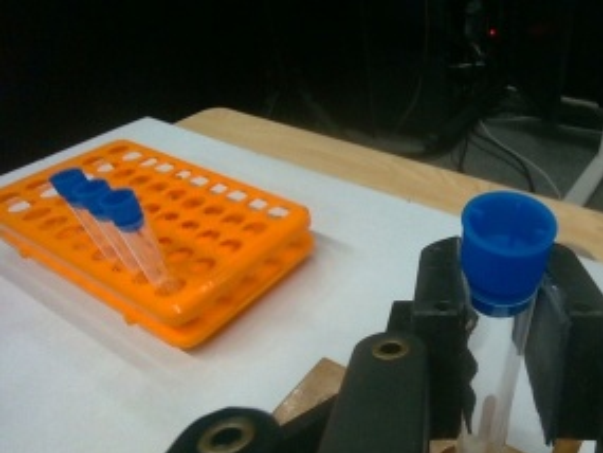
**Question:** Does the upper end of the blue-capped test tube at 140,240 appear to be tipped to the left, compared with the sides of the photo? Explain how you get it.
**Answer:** Ends: upper 114,190; lower 164,287
Result: Yep.

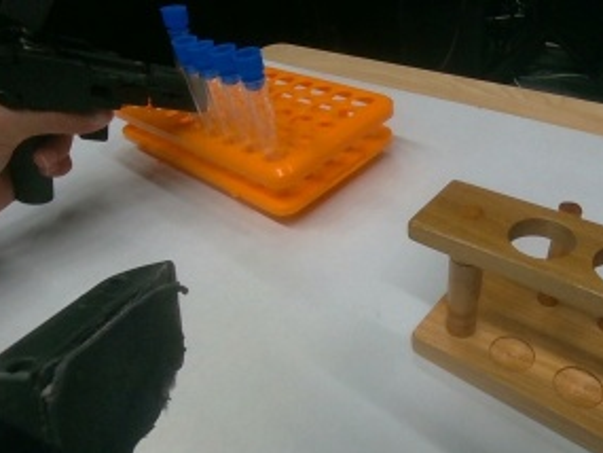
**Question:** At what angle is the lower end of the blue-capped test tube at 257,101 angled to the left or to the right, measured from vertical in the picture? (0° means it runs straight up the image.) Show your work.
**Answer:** Ends: lower 266,152; upper 246,47
Result: Right by 11 deg.

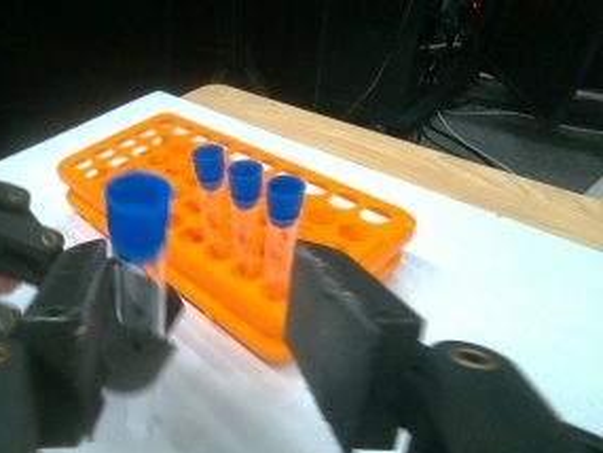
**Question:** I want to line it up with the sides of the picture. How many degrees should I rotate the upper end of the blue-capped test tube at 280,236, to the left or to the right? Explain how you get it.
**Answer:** Ends: upper 288,174; lower 273,297
Result: Turn it left by 7 deg.

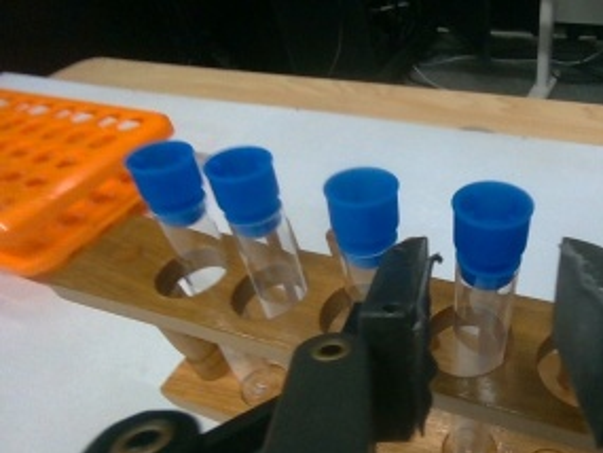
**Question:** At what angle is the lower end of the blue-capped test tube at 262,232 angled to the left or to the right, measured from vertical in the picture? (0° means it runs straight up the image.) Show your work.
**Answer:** Ends: lower 292,310; upper 230,148
Result: Right by 21 deg.

